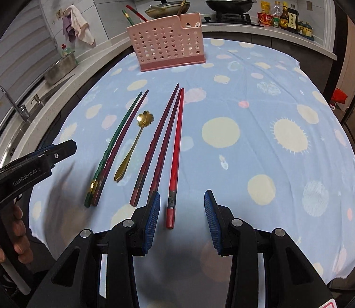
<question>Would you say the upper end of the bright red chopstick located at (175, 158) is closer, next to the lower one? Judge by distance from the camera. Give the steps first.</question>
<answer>Ends: upper (183, 88); lower (169, 228)
Axis, lower to upper (right, down, forward): x=0.08, y=-0.82, z=0.56
Result: no</answer>
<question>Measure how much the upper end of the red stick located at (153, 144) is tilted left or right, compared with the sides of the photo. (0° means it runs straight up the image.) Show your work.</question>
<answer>Ends: upper (178, 83); lower (132, 206)
Result: right by 21 deg</answer>
